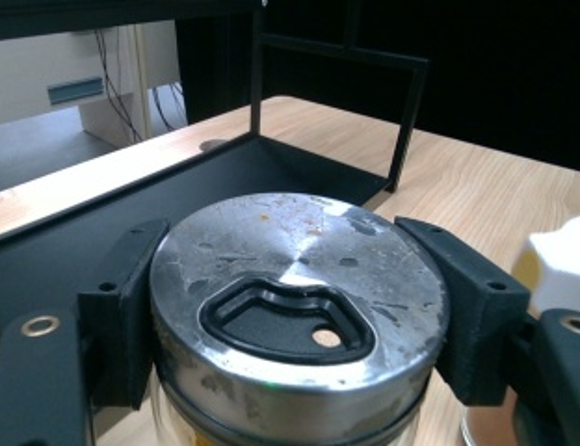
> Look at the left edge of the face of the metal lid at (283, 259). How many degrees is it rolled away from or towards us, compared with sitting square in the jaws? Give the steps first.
Normal (right, down, forward): (0.09, -0.82, -0.56)
Line between the fingertips: (0.99, 0.00, 0.13)
Result: 1 degree towards.
